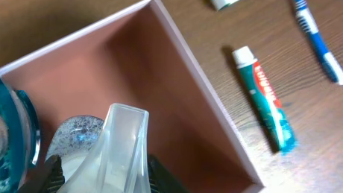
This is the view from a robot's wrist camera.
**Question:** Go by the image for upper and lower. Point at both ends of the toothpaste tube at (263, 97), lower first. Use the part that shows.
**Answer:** (290, 151) and (240, 48)

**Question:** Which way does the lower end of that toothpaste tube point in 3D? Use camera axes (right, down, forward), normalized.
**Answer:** (0.42, 0.90, 0.15)

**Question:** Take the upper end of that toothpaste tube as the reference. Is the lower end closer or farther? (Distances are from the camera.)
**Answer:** farther

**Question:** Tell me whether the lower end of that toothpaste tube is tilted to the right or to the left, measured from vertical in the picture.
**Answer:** right

